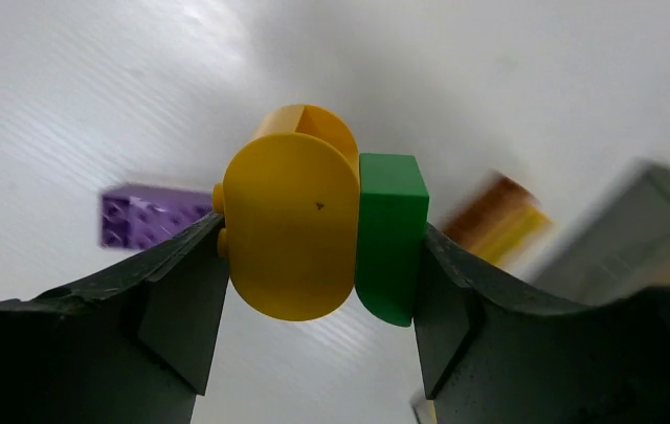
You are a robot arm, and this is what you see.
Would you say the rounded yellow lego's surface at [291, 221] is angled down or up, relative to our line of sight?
Down
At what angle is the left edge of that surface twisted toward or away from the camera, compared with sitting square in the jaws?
Away from the camera by 1 degree
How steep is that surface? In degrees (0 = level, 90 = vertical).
10 degrees
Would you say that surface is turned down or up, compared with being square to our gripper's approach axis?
Up
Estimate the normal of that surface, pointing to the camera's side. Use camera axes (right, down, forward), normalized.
x=-0.03, y=0.45, z=-0.89
